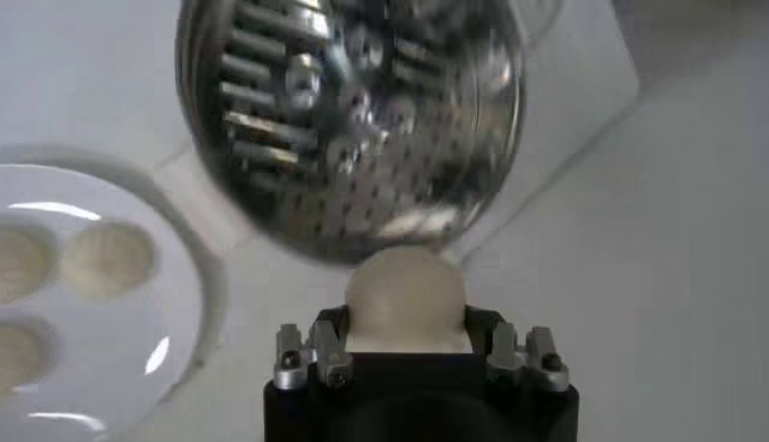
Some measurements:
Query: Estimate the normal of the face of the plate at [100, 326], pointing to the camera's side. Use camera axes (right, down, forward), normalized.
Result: [0.34, 0.17, -0.92]
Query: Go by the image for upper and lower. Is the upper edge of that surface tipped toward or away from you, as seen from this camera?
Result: Toward me.
